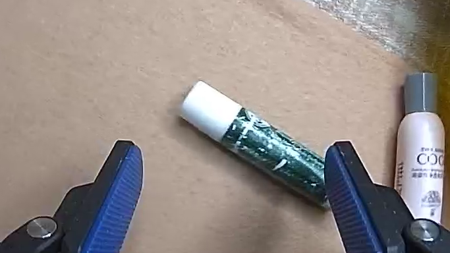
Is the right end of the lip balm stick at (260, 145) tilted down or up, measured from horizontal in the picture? down
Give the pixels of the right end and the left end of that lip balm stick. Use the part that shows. (335, 193) and (186, 96)
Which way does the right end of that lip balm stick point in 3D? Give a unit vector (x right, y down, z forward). [0.83, 0.56, -0.01]
